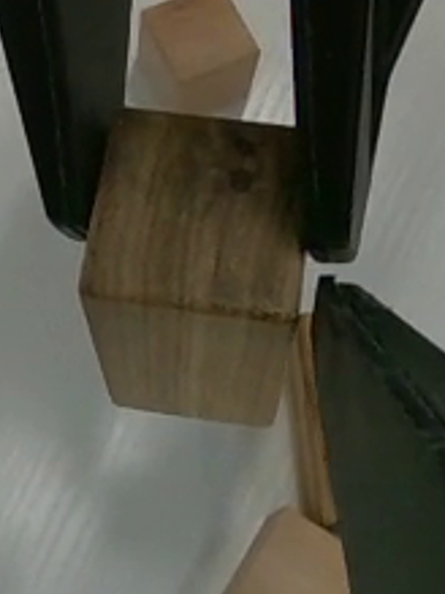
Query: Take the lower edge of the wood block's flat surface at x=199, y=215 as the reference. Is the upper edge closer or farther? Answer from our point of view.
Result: Farther
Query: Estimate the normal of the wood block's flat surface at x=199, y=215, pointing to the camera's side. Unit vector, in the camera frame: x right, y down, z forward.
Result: x=0.01, y=-0.33, z=-0.94
